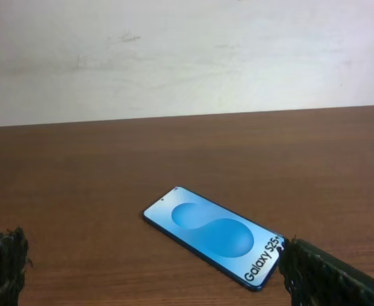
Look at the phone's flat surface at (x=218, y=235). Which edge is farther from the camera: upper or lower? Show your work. Normal (right, down, forward): x=-0.03, y=-0.85, z=-0.53
Result: The upper edge
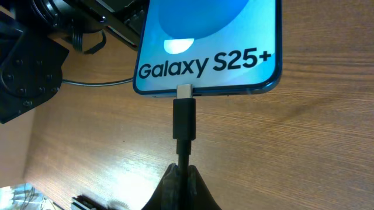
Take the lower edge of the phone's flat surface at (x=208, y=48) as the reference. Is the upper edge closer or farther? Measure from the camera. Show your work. Normal (right, down, forward): x=-0.43, y=-0.22, z=-0.87
Result: Farther
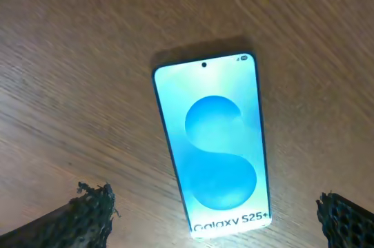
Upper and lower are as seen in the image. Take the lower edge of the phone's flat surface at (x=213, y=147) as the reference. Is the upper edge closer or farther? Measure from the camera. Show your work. Normal (right, down, forward): x=-0.03, y=0.30, z=-0.95
Result: Closer
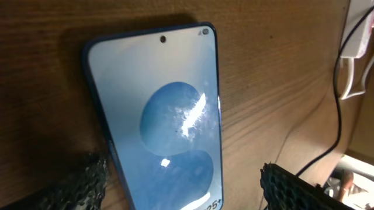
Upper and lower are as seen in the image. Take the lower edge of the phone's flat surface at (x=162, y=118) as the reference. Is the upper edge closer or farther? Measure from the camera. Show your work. Normal (right, down, forward): x=0.61, y=0.25, z=-0.75
Result: Closer
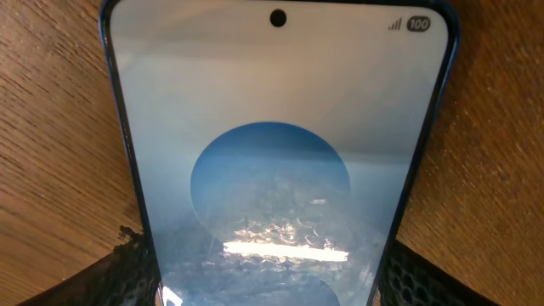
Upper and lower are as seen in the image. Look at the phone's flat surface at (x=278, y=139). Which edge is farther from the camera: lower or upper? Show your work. Normal (right, down, forward): x=-0.04, y=0.46, z=-0.89
Result: The lower edge
